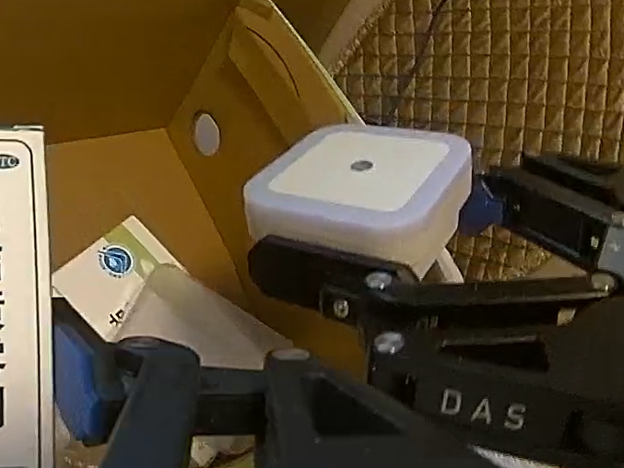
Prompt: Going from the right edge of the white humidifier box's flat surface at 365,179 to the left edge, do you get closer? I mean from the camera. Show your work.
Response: Normal (right, down, forward): [-0.10, -0.85, -0.52]
Result: no

